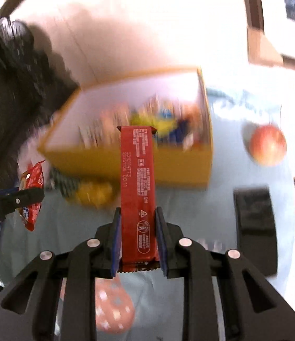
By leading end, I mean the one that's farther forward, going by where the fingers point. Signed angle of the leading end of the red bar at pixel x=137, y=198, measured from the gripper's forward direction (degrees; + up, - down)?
63

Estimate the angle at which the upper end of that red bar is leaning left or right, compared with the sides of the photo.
Left by 2 degrees.

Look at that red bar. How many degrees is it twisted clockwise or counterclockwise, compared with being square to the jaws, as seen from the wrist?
Counterclockwise by 2 degrees.

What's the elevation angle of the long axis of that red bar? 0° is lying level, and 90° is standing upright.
19 degrees.

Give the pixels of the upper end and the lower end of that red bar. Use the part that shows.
x=135, y=125 and x=139, y=271

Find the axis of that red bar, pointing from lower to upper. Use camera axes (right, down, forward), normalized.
[-0.04, -0.98, 0.22]

